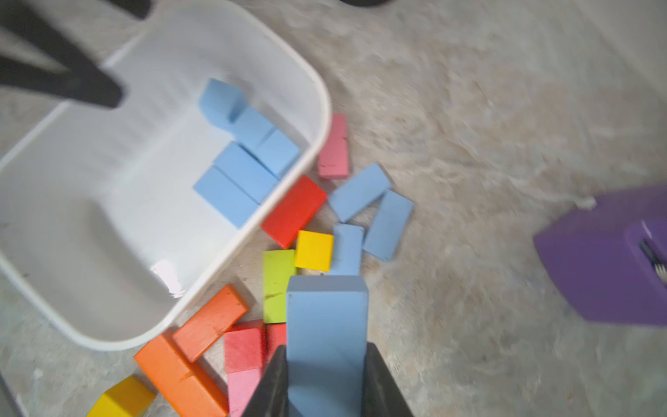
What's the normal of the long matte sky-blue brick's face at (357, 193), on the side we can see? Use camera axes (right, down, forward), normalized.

[0.08, -0.20, -0.98]

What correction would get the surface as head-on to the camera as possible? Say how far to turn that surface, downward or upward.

Turn it 15° down

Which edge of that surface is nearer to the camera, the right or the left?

Left

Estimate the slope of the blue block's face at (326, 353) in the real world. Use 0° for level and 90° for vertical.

17°

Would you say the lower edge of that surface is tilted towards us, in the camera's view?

No

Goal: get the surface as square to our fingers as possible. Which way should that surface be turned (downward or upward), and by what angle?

Turn it 19° down

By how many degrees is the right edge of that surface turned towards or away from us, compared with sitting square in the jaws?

0°

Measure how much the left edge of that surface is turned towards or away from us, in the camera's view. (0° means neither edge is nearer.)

1° towards

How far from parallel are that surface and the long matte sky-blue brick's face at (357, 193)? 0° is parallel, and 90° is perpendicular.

16°

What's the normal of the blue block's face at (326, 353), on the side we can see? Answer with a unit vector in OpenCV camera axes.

[0.04, 0.08, -1.00]

